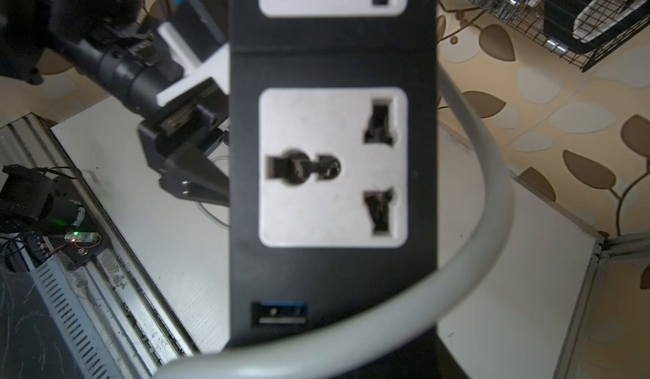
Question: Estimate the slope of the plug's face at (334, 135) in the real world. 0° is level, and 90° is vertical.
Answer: 25 degrees.

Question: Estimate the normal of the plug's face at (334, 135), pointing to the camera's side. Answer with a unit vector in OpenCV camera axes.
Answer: (-0.03, 0.03, -1.00)

